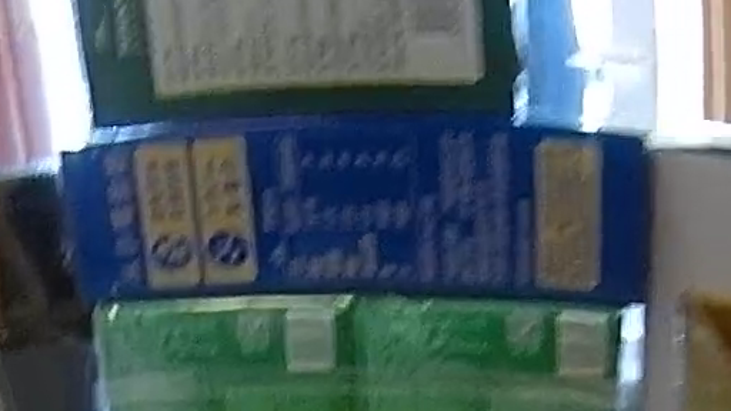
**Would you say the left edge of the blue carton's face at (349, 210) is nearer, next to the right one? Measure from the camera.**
Nope

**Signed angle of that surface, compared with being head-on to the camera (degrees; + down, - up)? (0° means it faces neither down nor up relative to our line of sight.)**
7

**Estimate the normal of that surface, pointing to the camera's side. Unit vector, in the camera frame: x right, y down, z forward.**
[-0.14, 0.11, -0.98]

